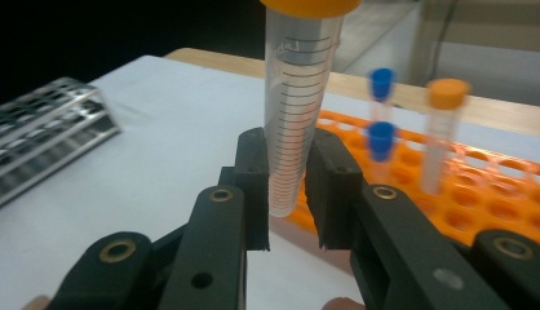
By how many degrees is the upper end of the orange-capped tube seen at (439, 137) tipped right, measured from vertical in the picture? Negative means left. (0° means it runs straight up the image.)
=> 11
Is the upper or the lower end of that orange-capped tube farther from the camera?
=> The lower end.
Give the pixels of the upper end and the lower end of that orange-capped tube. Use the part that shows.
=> (450, 79) and (428, 193)
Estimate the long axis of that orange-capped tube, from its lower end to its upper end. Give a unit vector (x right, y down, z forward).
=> [-0.22, -0.75, -0.62]
